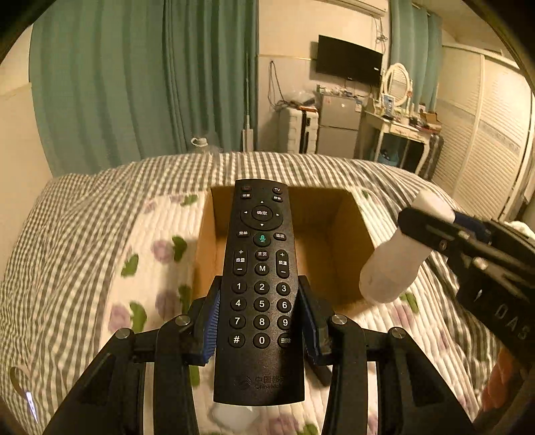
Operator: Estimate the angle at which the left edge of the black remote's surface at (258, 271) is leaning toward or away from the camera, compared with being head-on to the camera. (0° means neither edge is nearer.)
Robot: 4° toward
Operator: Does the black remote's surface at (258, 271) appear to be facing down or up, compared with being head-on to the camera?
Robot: Up
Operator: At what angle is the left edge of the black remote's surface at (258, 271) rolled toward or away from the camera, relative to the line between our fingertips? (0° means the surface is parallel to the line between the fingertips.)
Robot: 3° toward
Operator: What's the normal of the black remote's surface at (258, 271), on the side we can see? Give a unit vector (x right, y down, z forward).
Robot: [0.10, -0.66, -0.74]
